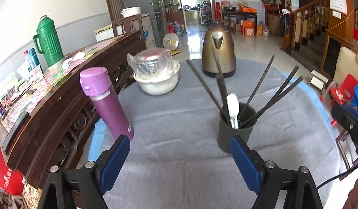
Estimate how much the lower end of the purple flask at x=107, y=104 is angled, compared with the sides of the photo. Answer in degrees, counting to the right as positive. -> 28
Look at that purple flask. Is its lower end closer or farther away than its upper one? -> Farther away
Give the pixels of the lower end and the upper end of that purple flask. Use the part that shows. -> x=128, y=140 and x=90, y=66
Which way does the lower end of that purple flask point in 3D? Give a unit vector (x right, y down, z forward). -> (0.11, 0.75, 0.66)
